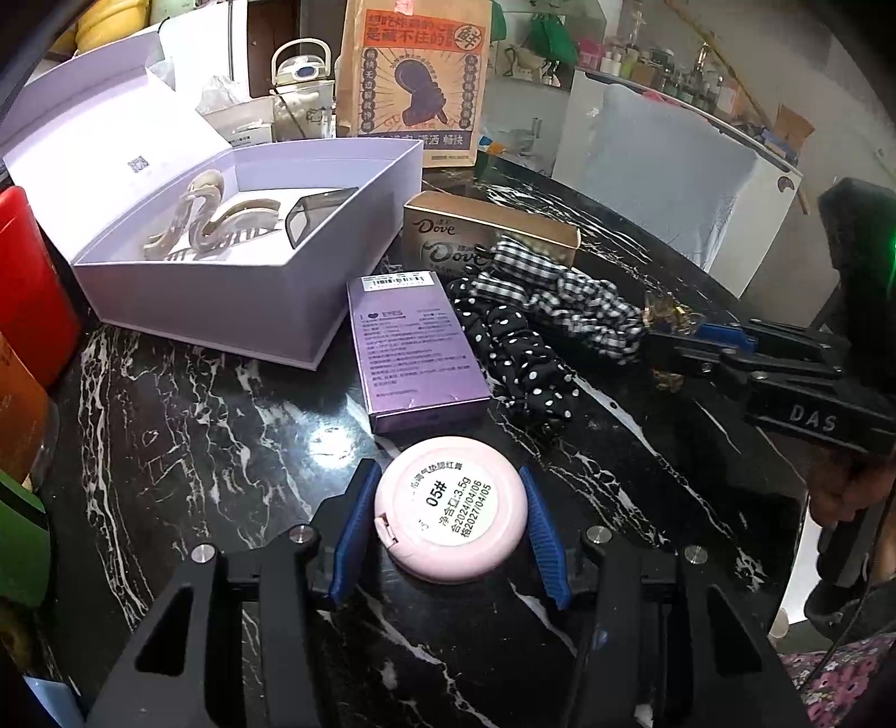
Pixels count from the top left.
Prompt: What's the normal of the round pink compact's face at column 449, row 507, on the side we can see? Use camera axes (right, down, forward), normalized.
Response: (0.05, -0.65, -0.76)

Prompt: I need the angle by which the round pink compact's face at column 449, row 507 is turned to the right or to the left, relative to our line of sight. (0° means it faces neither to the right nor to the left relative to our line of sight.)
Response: to the right by 3 deg

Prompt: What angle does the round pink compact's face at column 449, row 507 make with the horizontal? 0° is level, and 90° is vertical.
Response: 2 deg

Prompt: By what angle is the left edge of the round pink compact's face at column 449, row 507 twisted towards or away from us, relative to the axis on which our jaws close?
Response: towards us by 2 deg

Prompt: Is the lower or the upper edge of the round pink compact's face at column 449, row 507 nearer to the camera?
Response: the lower edge

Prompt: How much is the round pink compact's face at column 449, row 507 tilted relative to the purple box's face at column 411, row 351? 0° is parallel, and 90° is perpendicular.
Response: 5 deg

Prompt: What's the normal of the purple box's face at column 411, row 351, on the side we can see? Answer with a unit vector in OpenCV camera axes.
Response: (0.14, -0.66, -0.74)

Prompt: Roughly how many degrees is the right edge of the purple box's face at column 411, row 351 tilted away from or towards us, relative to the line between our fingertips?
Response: away from us by 7 deg

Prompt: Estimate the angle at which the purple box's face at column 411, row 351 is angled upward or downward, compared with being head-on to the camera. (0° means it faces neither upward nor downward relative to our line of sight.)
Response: upward by 43 deg

